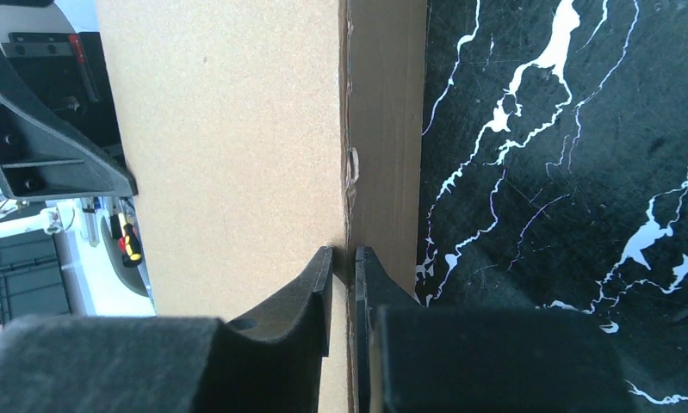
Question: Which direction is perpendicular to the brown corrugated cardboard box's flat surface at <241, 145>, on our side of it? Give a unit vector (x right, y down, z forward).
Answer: [-0.67, 0.18, -0.72]

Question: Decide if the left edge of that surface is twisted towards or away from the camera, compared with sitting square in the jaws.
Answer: Away from the camera

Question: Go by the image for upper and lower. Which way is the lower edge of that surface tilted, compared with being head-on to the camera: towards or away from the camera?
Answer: Away from the camera

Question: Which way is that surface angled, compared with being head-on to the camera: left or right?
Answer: Left

